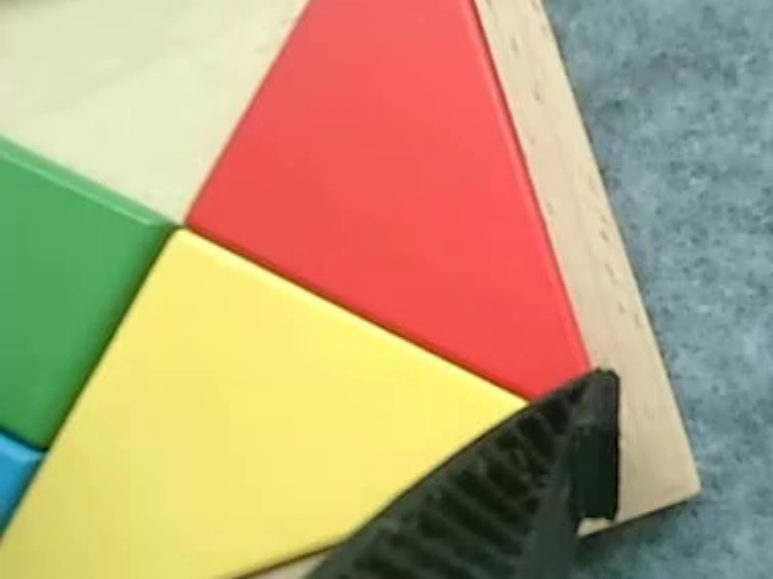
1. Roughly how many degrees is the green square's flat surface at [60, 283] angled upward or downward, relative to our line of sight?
7° up.
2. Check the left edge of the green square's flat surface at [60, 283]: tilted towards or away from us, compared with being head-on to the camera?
Away.
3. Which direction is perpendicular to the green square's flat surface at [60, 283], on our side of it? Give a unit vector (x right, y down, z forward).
(-0.31, -0.09, -0.95)
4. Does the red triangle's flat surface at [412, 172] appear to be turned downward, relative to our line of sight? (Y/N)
N
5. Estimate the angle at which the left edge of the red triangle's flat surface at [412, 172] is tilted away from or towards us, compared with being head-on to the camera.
16° away.
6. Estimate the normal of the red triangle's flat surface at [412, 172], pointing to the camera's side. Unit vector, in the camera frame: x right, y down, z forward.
(-0.29, -0.10, -0.95)
